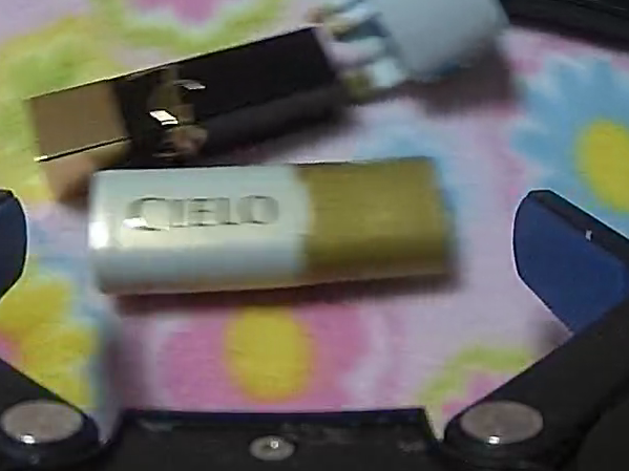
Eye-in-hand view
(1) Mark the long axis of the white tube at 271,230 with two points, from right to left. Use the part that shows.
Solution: 455,215 and 87,236
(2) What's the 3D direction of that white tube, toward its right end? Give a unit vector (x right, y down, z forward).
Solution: (0.99, -0.07, 0.11)
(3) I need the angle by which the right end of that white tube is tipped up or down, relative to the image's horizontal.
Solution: 3° up
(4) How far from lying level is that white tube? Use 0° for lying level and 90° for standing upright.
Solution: 2°
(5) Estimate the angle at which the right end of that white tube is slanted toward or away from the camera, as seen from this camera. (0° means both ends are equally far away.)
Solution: 3° away from the camera
